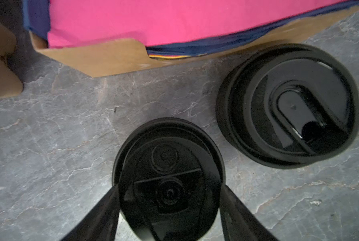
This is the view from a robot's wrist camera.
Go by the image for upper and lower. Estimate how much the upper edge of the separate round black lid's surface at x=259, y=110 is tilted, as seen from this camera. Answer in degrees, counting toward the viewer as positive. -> 1
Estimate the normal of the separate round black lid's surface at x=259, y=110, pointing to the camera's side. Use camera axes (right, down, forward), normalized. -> x=-0.05, y=0.08, z=-1.00
